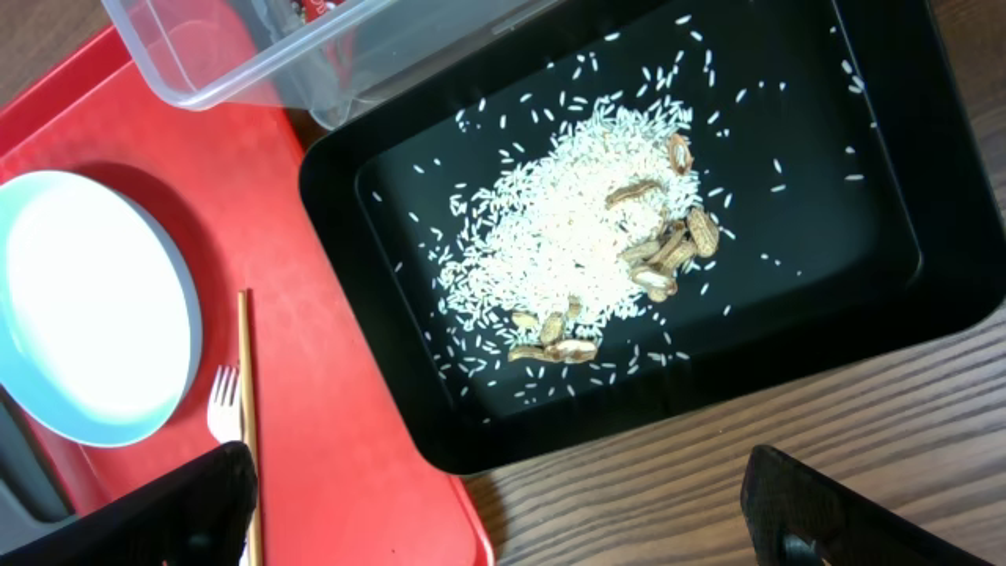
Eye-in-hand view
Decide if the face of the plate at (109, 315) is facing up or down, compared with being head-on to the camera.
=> Down
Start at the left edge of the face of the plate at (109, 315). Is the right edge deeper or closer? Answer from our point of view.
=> Closer
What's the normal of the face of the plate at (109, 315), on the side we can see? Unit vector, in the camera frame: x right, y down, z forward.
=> [-0.18, 0.24, -0.95]
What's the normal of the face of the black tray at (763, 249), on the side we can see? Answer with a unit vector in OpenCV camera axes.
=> [-0.21, 0.19, -0.96]
